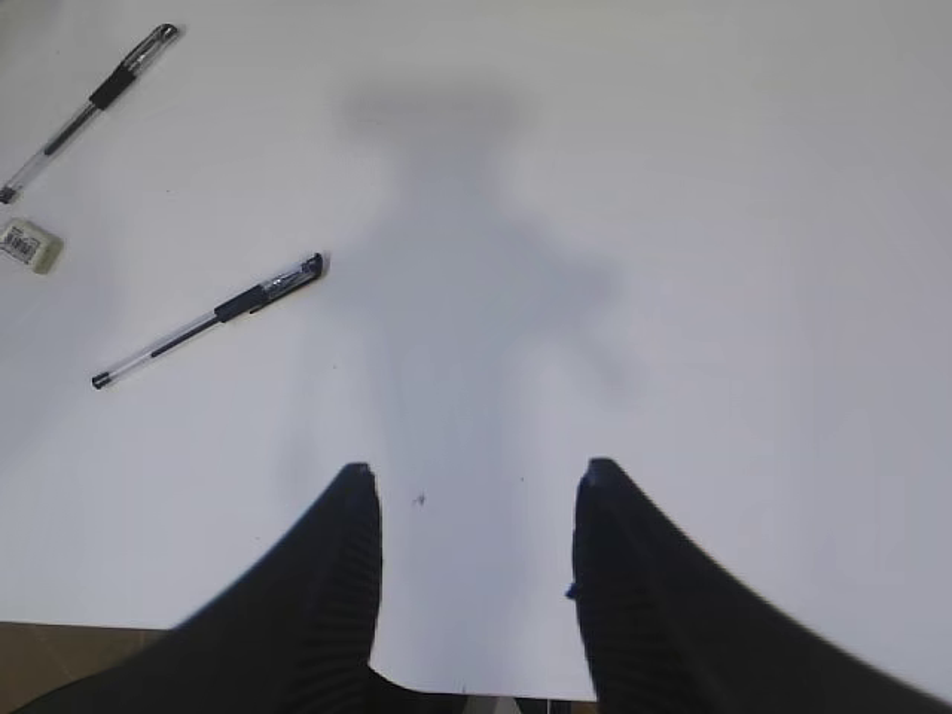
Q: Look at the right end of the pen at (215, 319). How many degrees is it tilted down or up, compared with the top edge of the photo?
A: Up by 28°.
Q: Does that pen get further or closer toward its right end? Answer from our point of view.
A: Closer.
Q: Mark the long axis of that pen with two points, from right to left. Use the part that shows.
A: (325, 261) and (92, 383)
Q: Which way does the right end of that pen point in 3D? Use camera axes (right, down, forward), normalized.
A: x=0.89, y=-0.44, z=-0.15
